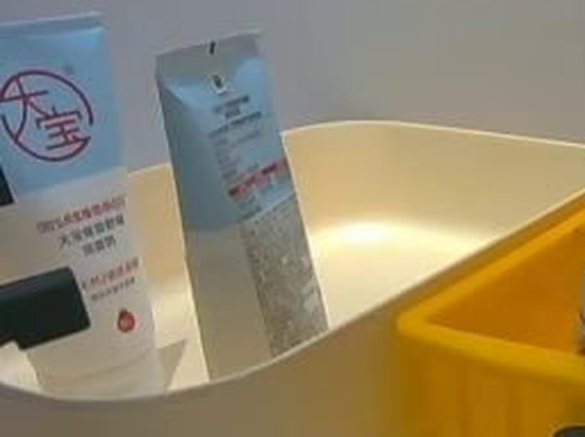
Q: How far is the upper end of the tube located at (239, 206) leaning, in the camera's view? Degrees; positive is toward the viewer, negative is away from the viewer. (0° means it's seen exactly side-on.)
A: 5
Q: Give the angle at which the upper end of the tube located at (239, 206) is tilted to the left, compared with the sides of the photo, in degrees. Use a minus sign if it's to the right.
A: 12
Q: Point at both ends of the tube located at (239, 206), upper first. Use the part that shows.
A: (203, 36) and (275, 367)
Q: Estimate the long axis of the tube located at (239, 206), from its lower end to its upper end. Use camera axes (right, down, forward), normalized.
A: (-0.17, -0.98, -0.10)
